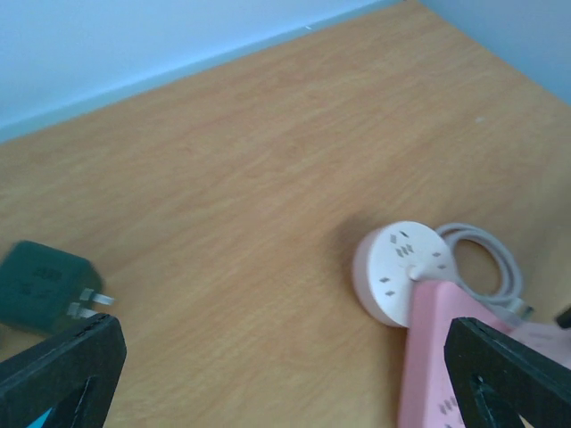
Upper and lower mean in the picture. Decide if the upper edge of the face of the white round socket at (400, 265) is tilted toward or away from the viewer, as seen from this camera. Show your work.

Normal (right, down, forward): x=0.30, y=-0.26, z=-0.92
Result: Away.

